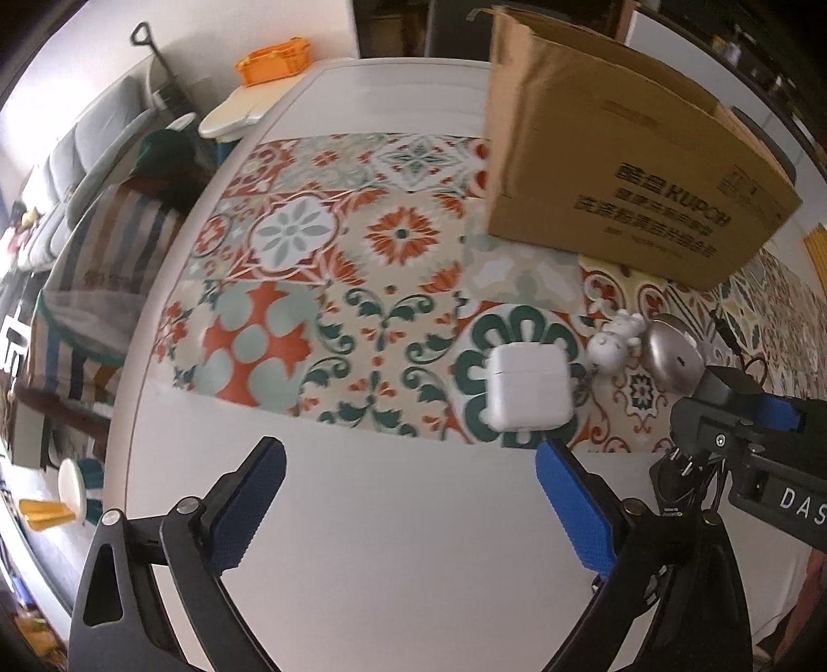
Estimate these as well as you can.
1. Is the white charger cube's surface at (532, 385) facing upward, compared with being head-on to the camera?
Yep.
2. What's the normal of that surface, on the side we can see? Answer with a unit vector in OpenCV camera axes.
[-0.10, -0.39, -0.92]
